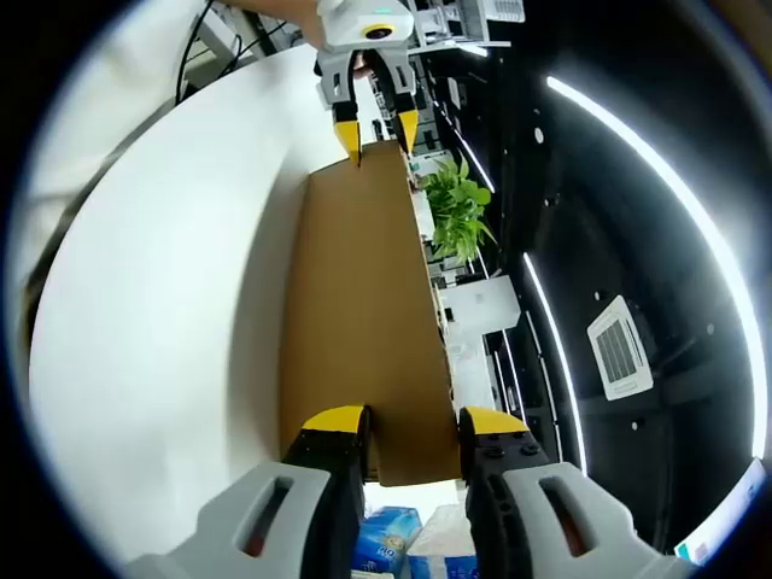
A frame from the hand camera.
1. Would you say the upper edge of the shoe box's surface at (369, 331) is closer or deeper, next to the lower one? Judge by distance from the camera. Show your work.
Normal (right, down, forward): [-0.33, -0.47, -0.82]
Result: deeper
